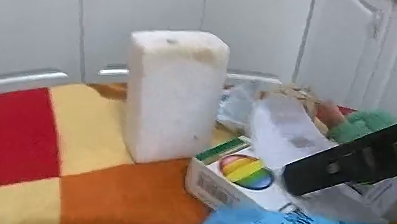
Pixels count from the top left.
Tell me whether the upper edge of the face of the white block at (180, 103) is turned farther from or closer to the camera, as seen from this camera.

Closer.

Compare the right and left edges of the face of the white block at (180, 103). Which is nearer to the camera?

Left.

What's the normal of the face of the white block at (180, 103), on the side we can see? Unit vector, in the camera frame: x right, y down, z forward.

x=0.39, y=0.52, z=-0.76

